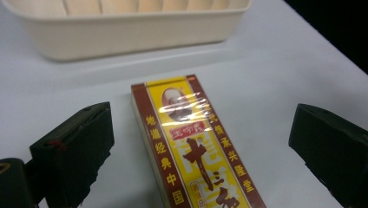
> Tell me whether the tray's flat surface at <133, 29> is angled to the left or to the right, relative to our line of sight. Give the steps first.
Normal (right, down, forward): (0.38, 0.88, -0.30)
Result: Right
